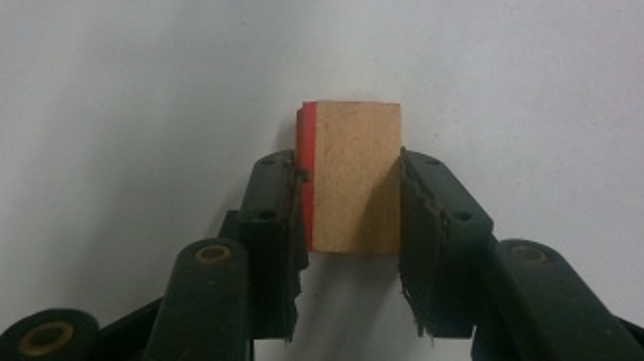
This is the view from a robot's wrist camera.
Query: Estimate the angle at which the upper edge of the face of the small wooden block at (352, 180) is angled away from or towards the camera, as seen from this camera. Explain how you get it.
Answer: Normal (right, down, forward): (0.07, -0.05, -1.00)
Result: 3° away
